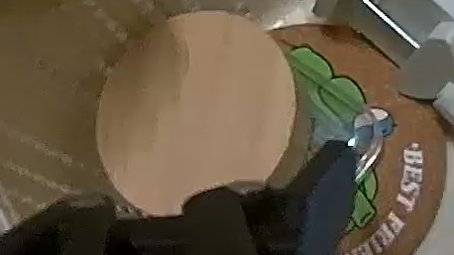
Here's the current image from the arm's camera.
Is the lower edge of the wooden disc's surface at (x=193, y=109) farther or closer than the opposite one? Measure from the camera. closer
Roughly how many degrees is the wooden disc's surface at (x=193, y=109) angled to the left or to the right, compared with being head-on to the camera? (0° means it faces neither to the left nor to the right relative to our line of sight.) 26 degrees left
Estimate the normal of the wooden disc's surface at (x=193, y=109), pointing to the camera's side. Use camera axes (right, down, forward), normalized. [-0.38, -0.33, -0.87]
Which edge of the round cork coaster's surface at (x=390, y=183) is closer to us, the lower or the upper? lower
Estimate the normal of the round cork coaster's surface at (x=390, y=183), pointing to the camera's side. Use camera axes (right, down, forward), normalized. [-0.32, -0.32, -0.89]
